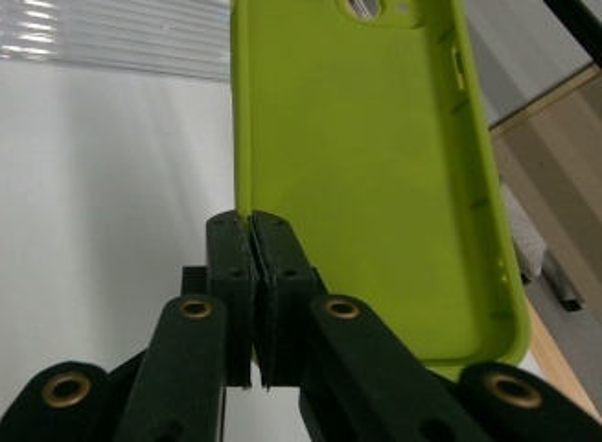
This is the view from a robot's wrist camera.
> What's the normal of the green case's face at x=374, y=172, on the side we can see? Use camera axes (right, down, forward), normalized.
[0.25, -0.26, -0.93]
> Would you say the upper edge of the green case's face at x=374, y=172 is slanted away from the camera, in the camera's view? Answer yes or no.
Yes.
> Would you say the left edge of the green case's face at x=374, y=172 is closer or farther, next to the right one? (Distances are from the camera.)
Closer.
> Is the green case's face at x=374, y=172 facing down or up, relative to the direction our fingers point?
Up.
